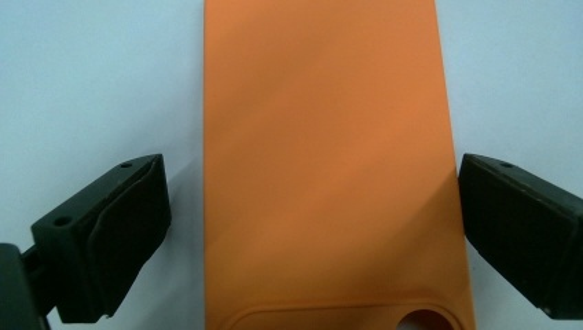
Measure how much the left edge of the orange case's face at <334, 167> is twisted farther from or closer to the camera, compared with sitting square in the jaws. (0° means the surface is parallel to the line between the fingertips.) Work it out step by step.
Normal (right, down, forward): (0.01, -0.15, -0.99)
Line between the fingertips: (1.00, 0.00, 0.00)
Result: closer by 1 degree

